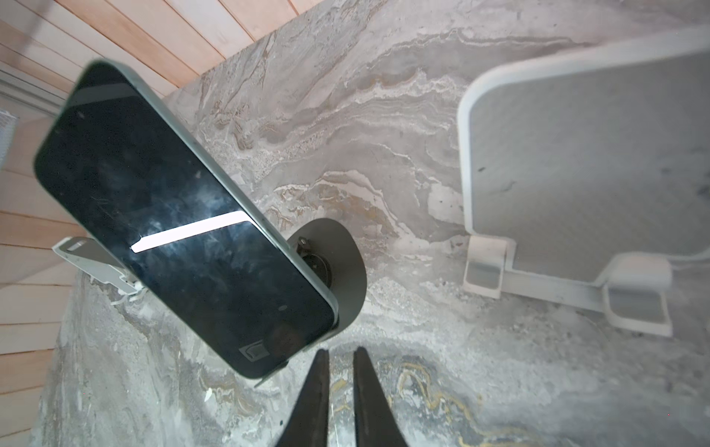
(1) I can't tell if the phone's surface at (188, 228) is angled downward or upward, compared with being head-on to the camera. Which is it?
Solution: down
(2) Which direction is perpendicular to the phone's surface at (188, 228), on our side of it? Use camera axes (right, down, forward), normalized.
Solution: [-0.04, 0.33, -0.94]
